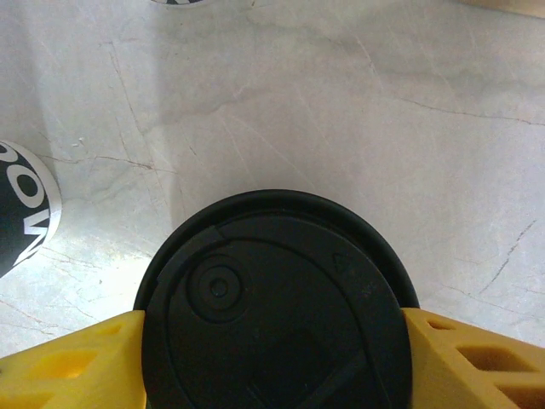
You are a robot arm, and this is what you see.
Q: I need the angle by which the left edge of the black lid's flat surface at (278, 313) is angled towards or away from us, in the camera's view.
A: 4 degrees away
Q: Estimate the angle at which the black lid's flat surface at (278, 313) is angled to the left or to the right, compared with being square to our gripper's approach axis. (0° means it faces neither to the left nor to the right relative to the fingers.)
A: 6 degrees left
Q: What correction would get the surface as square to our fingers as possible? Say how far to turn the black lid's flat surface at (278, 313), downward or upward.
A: turn it 35 degrees down
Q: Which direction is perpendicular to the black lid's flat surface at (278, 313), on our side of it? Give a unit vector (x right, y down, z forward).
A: x=-0.08, y=-0.16, z=-0.98
